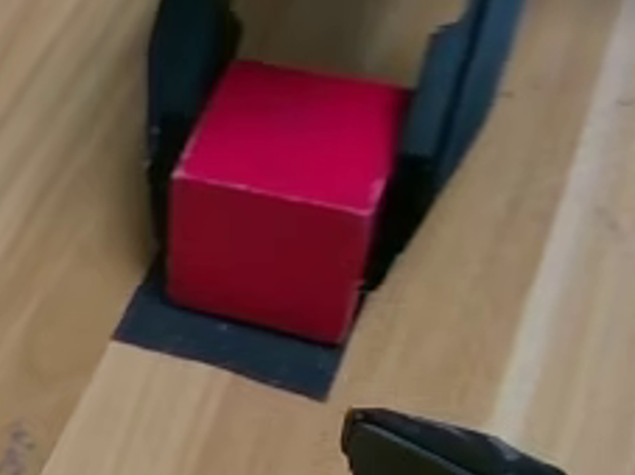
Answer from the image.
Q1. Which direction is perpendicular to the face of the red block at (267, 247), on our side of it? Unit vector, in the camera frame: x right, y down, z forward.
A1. x=-0.24, y=0.67, z=-0.70

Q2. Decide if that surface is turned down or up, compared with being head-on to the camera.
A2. Down

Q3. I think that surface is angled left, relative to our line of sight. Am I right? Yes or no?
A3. Yes

